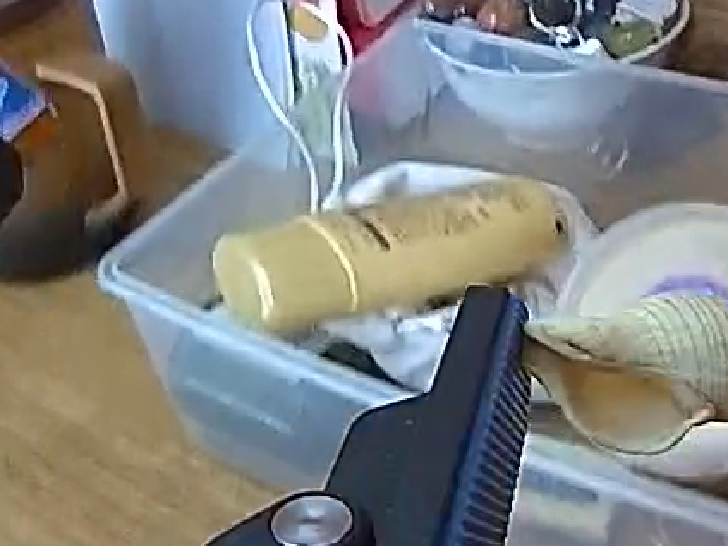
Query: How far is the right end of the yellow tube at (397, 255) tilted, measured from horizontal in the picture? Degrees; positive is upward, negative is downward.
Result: 14
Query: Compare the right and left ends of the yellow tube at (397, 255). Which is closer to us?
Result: Left.
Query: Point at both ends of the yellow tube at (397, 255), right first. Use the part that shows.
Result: (578, 208) and (217, 298)
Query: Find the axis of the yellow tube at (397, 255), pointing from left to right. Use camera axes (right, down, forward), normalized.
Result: x=0.88, y=-0.23, z=0.43
